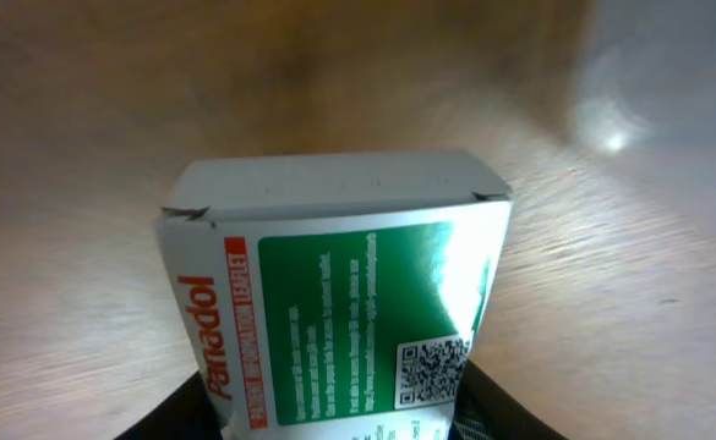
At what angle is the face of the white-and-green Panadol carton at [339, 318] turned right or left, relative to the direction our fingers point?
7° right
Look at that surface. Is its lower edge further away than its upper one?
yes
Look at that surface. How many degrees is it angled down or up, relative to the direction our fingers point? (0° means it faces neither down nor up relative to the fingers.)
1° up
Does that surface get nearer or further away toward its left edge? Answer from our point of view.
nearer
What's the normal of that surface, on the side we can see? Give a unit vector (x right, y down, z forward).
x=0.16, y=0.42, z=-0.89
